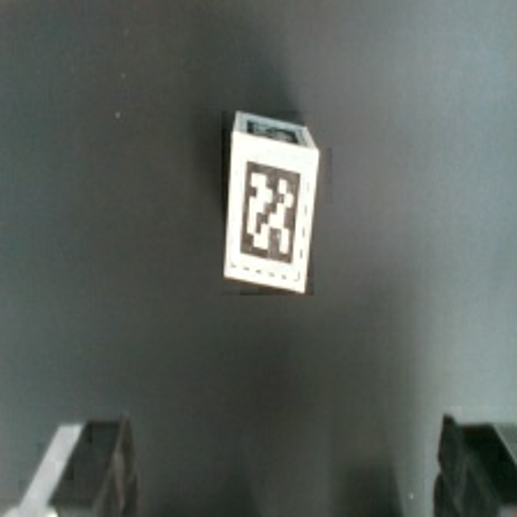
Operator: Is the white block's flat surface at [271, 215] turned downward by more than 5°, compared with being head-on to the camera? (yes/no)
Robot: Yes
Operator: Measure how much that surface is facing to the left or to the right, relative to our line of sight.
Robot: 3° to the right
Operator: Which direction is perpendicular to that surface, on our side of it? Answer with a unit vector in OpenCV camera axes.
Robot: (0.02, 0.32, -0.95)
